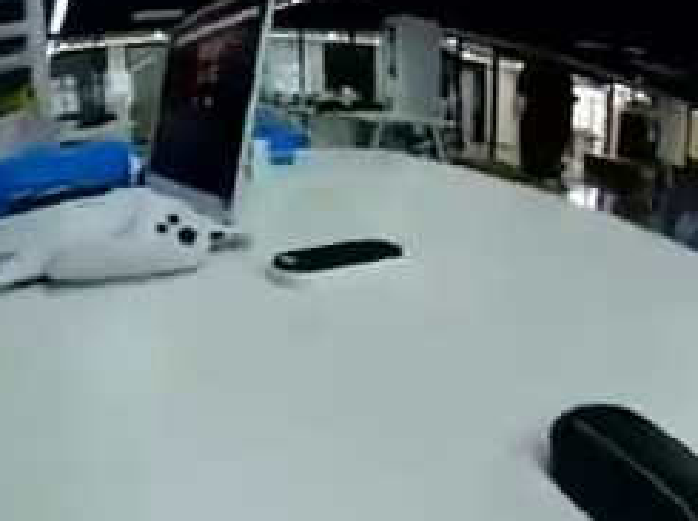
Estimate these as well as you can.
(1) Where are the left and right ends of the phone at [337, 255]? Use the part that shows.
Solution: [272, 265] and [402, 247]
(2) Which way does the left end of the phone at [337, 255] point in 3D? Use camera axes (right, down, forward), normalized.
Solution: (-0.77, 0.12, -0.62)
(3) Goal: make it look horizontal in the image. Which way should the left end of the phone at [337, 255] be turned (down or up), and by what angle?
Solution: Turn it up by 8°
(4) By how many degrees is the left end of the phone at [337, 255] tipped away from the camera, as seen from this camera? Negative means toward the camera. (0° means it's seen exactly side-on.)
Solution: -38
